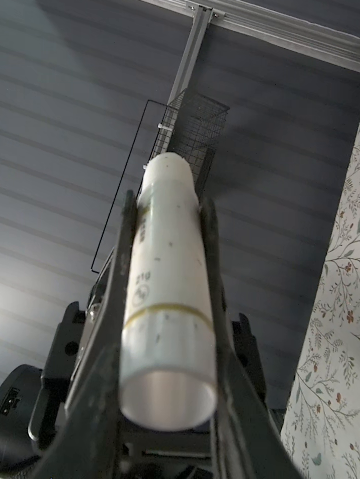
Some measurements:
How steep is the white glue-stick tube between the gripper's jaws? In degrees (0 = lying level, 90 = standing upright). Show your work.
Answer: Ends: upper (169,152); lower (167,430)
Axis, lower to upper (right, down, forward): [-0.02, -0.71, 0.71]
Up: [-0.95, -0.31, -0.04]
Result: 12 deg.
